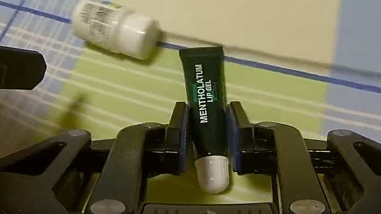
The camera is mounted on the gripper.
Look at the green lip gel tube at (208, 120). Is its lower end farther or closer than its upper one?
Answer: Closer
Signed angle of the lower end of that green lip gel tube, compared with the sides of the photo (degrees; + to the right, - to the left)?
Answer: 5
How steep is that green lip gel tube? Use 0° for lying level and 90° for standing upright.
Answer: 9 degrees
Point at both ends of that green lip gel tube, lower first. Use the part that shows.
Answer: (215, 193) and (202, 47)
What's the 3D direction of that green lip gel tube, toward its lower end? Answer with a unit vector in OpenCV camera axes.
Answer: [0.07, 0.97, -0.22]
